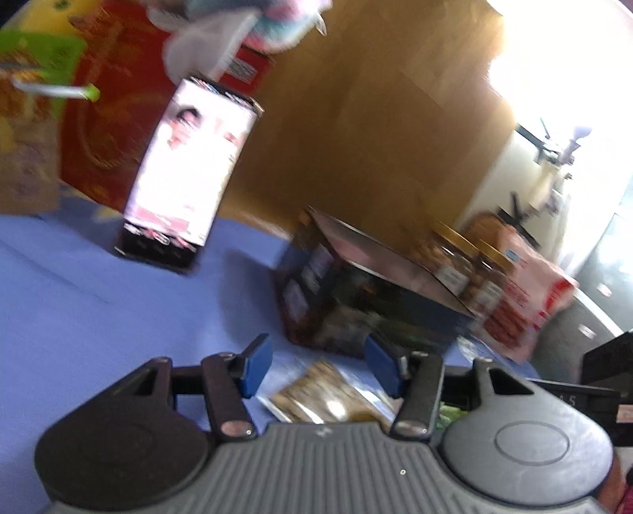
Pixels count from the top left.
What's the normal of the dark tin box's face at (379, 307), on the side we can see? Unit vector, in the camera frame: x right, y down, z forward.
[0.25, 0.44, -0.86]
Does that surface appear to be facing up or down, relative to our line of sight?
Down
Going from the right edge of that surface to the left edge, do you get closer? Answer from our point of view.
Yep
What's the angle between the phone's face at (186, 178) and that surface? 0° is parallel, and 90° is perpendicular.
21 deg
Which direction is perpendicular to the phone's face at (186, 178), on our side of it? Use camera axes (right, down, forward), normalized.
[0.54, 0.23, -0.81]
